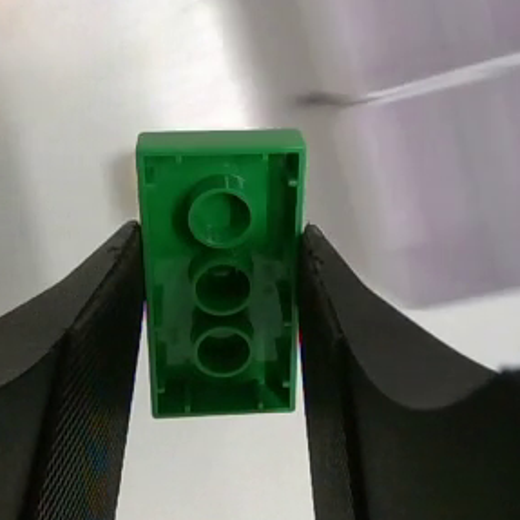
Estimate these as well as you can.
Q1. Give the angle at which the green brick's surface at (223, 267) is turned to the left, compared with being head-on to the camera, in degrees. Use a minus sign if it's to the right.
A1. -5

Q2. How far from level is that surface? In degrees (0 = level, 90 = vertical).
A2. 17°

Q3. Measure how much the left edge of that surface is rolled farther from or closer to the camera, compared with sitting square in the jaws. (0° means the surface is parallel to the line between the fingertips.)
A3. 7° closer

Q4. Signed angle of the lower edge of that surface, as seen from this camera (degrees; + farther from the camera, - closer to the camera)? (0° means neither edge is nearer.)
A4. 30

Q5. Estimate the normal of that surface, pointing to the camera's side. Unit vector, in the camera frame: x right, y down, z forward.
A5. (0.12, 0.49, -0.86)

